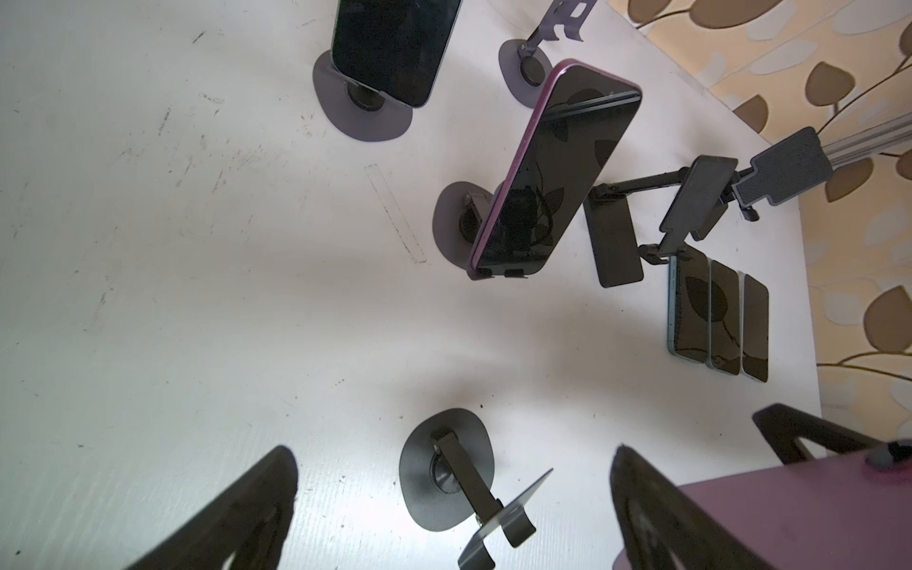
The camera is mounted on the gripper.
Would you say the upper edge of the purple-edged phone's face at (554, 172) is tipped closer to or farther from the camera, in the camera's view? Closer to the camera.
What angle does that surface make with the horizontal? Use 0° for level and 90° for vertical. 55°.
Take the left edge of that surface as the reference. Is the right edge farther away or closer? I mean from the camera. Farther away.
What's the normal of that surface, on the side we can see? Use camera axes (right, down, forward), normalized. (0.32, 0.71, -0.63)
